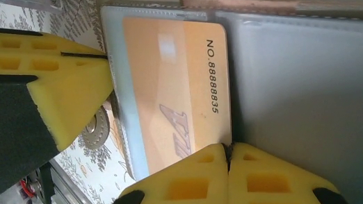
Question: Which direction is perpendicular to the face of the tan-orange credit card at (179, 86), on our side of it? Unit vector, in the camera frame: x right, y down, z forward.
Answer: (-0.72, 0.36, -0.59)

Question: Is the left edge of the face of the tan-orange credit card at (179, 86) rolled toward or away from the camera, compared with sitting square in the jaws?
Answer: away

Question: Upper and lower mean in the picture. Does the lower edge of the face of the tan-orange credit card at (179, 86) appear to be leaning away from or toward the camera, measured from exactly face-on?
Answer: away

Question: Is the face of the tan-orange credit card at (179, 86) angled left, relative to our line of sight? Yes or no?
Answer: yes

